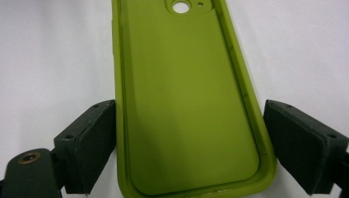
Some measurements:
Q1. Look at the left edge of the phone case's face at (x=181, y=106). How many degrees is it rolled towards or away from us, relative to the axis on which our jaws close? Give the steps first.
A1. Normal (right, down, forward): (0.05, -0.33, -0.94)
Line between the fingertips: (1.00, 0.01, 0.01)
Result: towards us by 2 degrees

